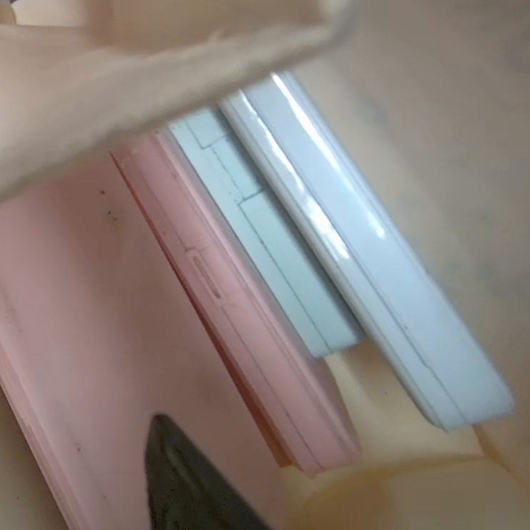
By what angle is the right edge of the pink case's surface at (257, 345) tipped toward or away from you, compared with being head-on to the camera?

0°

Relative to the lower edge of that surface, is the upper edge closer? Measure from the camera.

yes

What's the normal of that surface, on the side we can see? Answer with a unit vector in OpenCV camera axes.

(0.04, 0.30, -0.95)

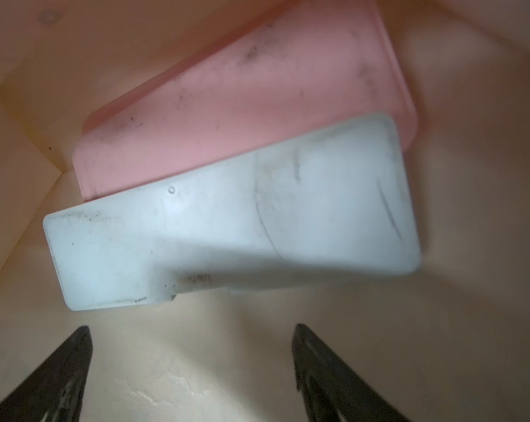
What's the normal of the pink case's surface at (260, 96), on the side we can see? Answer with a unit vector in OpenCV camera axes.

(0.02, 0.01, -1.00)

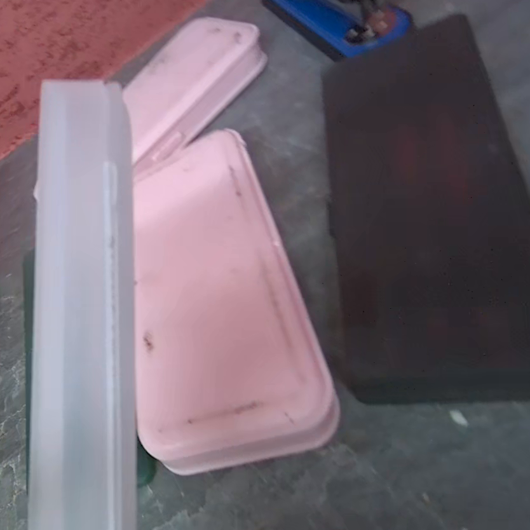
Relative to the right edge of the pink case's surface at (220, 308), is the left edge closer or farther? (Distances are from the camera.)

farther

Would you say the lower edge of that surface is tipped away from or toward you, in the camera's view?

toward me

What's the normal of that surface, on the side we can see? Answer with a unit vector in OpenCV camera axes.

(-0.25, -0.59, -0.76)

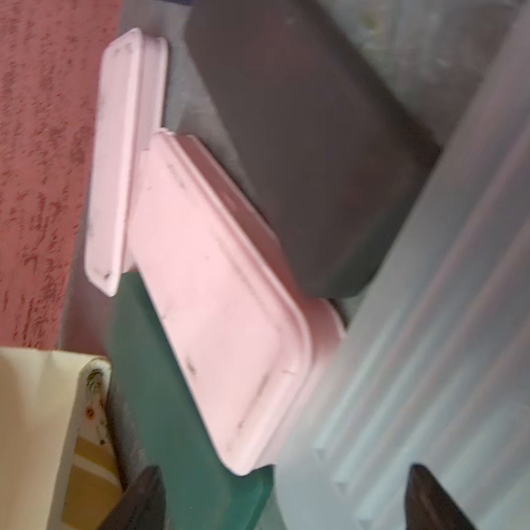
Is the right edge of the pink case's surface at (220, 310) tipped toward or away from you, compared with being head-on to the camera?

toward me

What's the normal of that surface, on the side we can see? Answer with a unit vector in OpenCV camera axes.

(-0.79, -0.04, -0.62)

